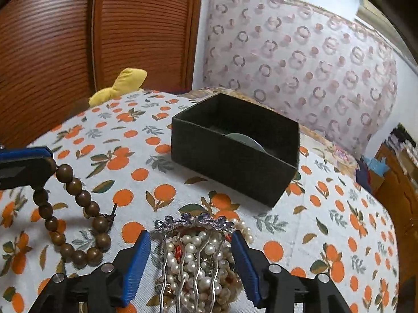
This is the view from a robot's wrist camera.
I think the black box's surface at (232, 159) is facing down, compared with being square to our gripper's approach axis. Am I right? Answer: yes
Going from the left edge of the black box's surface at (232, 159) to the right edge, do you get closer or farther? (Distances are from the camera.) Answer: closer
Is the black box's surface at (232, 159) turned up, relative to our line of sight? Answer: no
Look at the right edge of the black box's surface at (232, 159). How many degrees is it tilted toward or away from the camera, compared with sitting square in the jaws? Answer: toward by 31 deg
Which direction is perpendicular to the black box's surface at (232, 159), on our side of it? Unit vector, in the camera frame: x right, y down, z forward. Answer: (-0.44, 0.51, -0.74)
